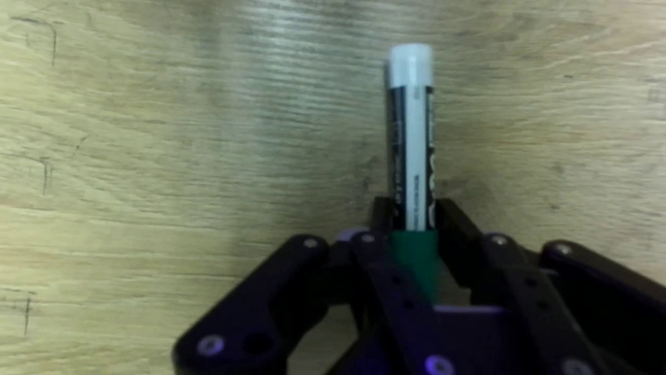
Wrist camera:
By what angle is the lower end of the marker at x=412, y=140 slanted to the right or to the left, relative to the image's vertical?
right by 3°

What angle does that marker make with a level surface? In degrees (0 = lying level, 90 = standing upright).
2°

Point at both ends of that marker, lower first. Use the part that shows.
x=416, y=231 and x=407, y=44

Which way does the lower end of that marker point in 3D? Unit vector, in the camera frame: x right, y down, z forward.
x=0.05, y=1.00, z=0.01

